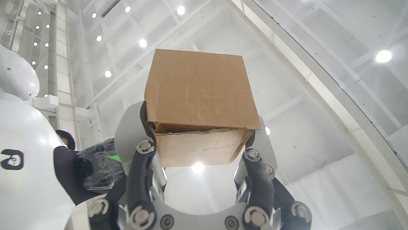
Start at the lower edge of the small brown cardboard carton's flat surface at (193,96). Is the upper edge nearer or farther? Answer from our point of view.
Farther

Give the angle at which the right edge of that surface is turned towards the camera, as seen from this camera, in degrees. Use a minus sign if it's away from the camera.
-4

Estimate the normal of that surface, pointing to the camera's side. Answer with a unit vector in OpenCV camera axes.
(0.11, -0.52, -0.84)

